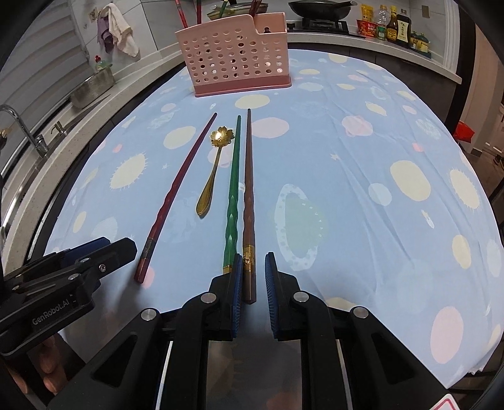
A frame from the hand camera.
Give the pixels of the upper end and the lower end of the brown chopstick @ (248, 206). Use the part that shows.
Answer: (248, 108) and (249, 304)
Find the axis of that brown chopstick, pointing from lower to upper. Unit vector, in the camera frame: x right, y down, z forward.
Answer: [-0.01, -0.81, 0.59]
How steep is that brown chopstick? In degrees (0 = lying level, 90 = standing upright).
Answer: 1 degree
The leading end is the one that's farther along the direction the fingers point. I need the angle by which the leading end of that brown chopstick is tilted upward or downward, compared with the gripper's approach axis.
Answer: Up by 41 degrees
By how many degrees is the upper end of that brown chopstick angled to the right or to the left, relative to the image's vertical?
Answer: 0 degrees
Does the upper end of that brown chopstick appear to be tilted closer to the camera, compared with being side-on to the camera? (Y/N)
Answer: N
